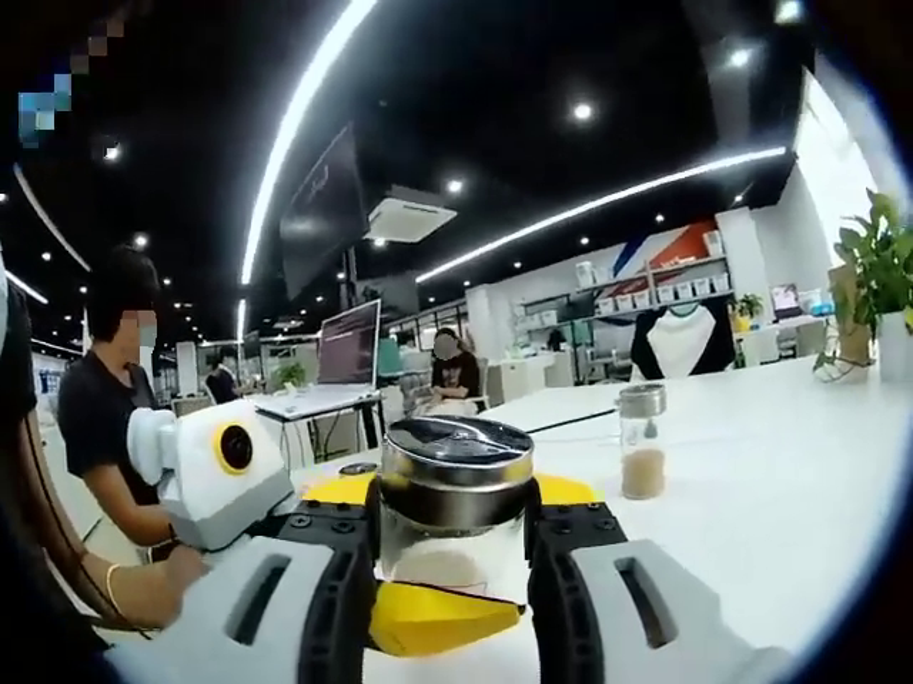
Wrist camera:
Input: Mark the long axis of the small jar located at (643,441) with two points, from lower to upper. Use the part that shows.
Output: (641,497) and (640,385)
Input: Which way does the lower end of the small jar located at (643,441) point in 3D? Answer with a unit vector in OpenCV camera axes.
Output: x=0.17, y=0.99, z=-0.03
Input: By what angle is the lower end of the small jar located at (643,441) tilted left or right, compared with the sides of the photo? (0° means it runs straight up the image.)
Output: 1° right.
